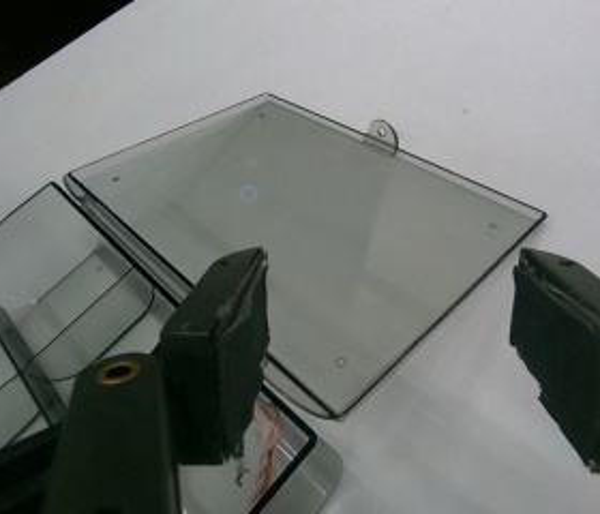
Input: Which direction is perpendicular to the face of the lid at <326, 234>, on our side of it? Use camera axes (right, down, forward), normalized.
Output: (-0.31, -0.55, -0.77)
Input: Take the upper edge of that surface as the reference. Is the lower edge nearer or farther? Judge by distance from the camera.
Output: nearer
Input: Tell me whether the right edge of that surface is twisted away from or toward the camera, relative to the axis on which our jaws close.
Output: toward
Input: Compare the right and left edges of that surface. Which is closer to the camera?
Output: right
